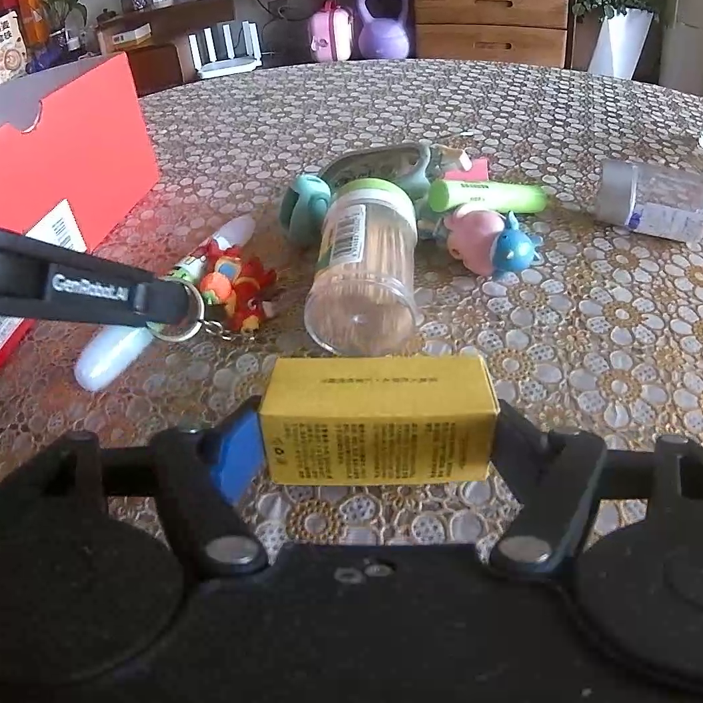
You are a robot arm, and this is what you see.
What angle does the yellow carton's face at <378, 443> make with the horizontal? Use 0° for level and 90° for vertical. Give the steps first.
Normal (right, down, forward): x=-0.04, y=0.48, z=-0.87
Up: x=-0.11, y=-0.66, z=-0.74
Result: 70°
